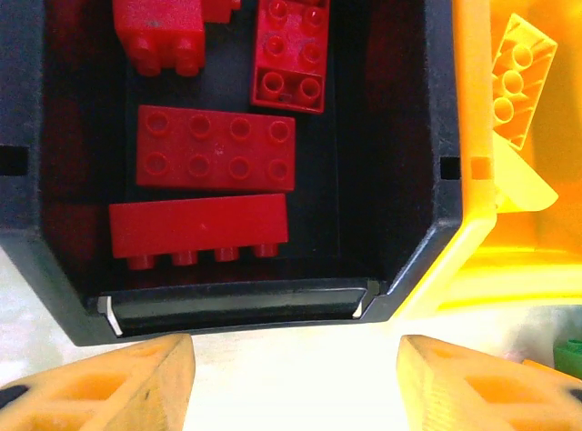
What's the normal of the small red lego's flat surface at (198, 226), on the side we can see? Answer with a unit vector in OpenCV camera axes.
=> [0.24, -0.03, -0.97]
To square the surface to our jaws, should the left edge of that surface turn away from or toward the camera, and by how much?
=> Turn it 15° away from the camera.
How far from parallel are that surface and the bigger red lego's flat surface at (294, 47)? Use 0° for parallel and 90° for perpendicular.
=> 2°.
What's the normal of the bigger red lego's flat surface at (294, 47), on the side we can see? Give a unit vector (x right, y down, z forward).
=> [0.21, -0.04, -0.98]
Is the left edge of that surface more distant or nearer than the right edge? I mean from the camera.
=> Nearer.
